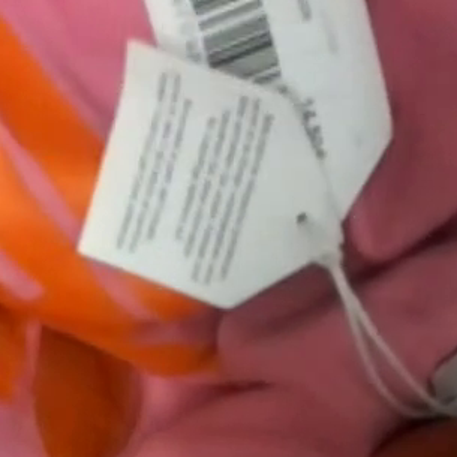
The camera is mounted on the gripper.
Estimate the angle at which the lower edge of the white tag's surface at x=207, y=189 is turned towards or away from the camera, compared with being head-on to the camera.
Towards by 1°
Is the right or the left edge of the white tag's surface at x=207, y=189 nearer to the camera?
Right
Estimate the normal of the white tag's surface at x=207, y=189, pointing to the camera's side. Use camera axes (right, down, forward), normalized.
[-0.13, 0.01, -0.99]
